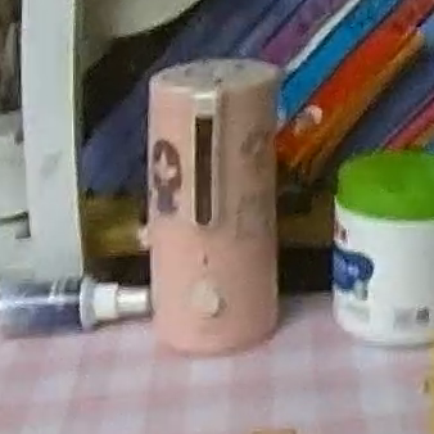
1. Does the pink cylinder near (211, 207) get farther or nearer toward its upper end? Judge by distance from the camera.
Nearer
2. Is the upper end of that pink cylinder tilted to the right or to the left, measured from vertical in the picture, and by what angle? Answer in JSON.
{"direction": "left", "degrees": 1}
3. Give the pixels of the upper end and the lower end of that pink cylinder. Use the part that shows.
(215, 59) and (217, 355)
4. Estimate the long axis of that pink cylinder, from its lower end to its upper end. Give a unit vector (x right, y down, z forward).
[-0.05, -0.94, -0.35]
